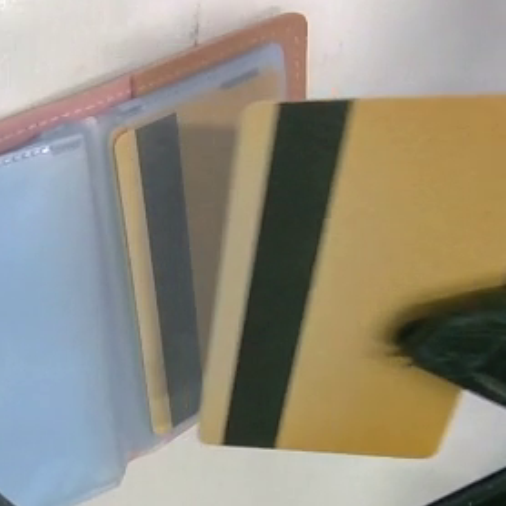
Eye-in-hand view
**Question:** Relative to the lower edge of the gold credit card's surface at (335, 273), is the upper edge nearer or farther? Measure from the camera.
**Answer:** Nearer.

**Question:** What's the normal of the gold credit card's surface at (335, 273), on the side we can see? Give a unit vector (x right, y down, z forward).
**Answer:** [0.06, 0.37, -0.93]

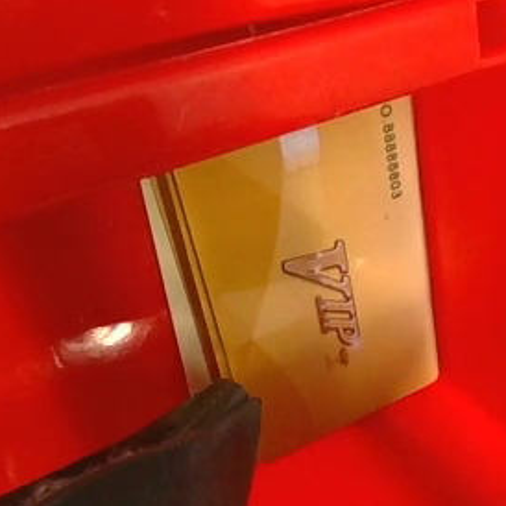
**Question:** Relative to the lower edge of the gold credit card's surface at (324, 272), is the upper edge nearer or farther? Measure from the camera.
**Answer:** Nearer.

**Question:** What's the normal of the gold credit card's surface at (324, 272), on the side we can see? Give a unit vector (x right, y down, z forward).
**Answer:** [0.32, 0.34, -0.88]

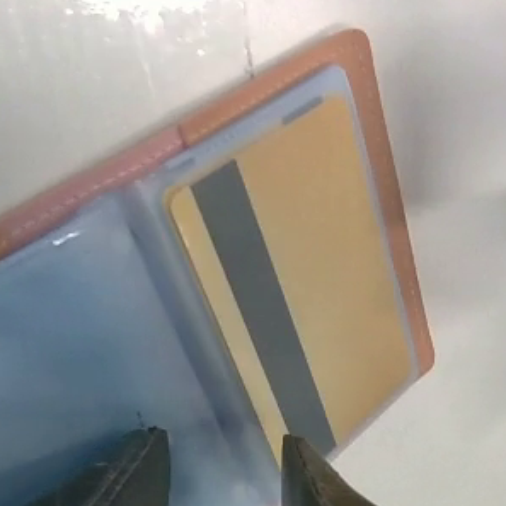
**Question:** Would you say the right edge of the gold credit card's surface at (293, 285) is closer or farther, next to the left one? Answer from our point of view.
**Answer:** Farther.

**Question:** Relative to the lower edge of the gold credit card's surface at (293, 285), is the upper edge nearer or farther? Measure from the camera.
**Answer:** Nearer.

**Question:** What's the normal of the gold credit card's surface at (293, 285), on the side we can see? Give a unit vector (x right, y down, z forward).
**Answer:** [0.65, 0.11, -0.75]

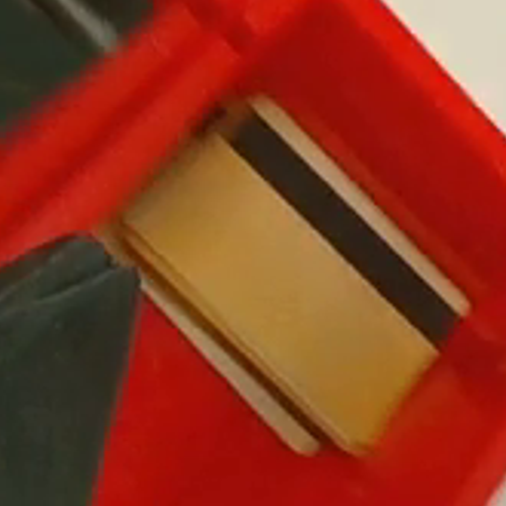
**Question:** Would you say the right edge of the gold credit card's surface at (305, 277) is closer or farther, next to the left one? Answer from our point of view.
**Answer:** Farther.

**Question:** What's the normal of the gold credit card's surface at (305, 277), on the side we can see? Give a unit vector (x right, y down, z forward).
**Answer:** [0.31, -0.11, -0.95]

